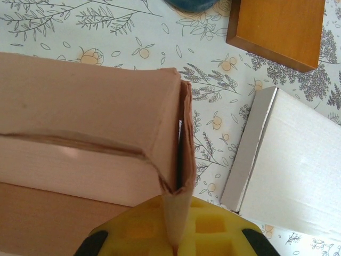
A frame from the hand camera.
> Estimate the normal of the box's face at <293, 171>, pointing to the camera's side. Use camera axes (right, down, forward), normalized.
(0.34, 0.02, -0.94)
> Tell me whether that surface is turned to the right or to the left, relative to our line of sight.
Right
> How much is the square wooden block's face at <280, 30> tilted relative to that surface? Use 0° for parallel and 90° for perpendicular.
1 degree
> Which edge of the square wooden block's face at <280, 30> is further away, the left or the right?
Right
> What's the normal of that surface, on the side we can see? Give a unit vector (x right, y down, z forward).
(0.34, 0.00, -0.94)
